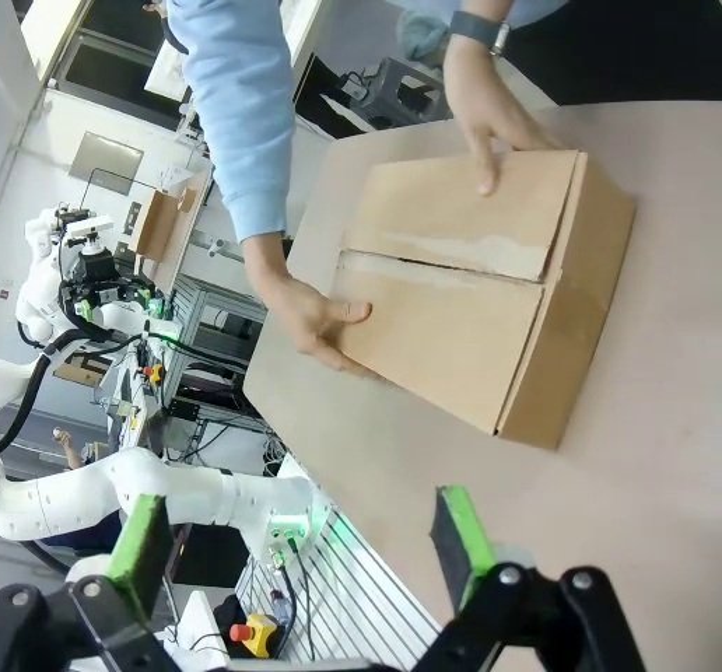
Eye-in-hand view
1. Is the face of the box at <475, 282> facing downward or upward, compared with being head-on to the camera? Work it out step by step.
Normal (right, down, forward): (-0.81, -0.25, -0.53)
Result: up
